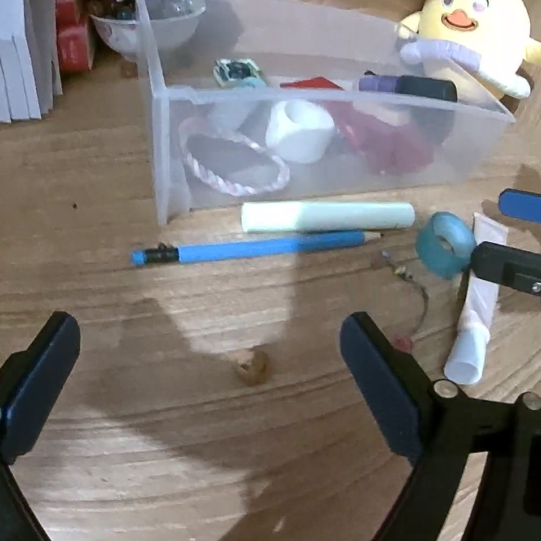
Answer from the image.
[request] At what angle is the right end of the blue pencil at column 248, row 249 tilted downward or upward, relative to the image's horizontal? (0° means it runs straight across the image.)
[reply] upward by 5°
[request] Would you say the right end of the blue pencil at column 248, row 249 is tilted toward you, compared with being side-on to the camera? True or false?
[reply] false
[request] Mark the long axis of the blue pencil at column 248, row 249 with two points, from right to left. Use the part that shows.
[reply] column 366, row 237 and column 130, row 259
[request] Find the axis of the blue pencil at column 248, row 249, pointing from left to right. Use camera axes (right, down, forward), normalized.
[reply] [0.95, -0.10, 0.30]
